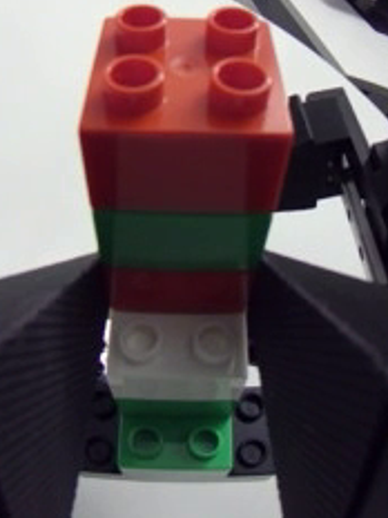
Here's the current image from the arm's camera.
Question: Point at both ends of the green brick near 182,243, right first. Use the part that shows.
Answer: 270,243 and 93,240

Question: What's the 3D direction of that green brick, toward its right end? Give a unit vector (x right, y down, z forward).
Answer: x=1.00, y=0.02, z=0.03

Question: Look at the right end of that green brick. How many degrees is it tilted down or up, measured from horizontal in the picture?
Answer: 1° down.

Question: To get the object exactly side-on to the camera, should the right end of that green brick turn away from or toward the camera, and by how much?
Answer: 0°.

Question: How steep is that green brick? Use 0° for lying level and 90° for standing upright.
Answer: 23°.

